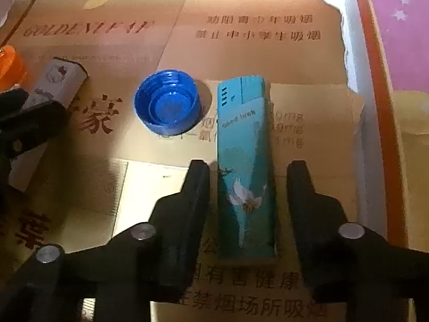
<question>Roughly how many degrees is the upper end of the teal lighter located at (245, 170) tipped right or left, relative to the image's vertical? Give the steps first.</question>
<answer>Ends: upper (242, 76); lower (248, 264)
Result: 2 degrees left</answer>
